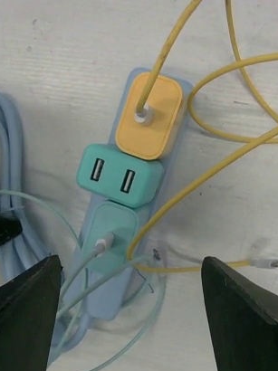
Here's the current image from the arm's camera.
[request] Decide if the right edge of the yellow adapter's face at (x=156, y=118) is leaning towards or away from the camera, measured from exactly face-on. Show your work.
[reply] Normal (right, down, forward): [-0.22, 0.05, -0.97]
Result: Towards
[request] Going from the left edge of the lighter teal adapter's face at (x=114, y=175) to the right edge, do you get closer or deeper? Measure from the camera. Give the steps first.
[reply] Normal (right, down, forward): [-0.23, 0.05, -0.97]
Result: Closer
